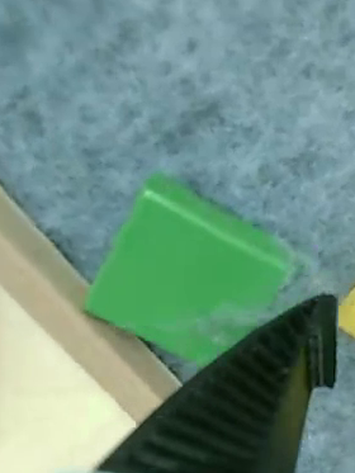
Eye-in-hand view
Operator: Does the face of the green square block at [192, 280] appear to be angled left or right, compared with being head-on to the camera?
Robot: Left.
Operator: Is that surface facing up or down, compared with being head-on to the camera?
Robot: Down.
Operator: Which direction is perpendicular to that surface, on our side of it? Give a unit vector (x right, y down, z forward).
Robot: [-0.33, 0.46, -0.83]
